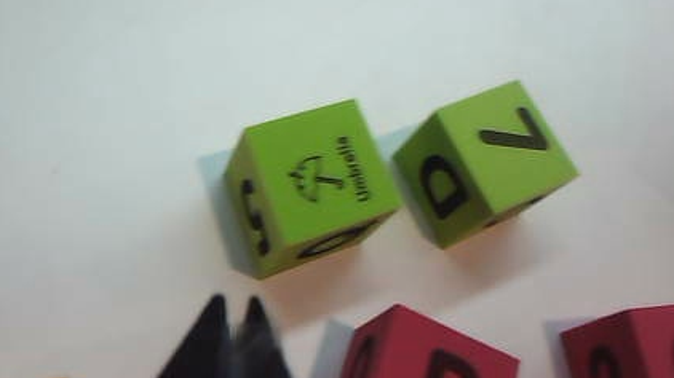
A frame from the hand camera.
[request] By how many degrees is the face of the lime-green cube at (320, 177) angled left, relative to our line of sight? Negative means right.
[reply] -17
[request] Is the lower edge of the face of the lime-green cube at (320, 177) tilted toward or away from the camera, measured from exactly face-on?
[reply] Toward.
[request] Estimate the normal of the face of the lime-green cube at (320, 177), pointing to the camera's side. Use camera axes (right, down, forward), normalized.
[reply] x=0.29, y=-0.33, z=-0.90
